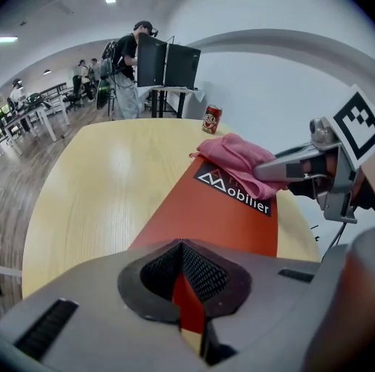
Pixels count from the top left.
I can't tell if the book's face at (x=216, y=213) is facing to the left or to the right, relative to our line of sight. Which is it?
To the right
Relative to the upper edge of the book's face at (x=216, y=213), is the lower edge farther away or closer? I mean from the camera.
Closer
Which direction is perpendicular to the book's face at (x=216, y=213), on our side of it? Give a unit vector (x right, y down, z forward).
(0.18, -0.60, -0.78)
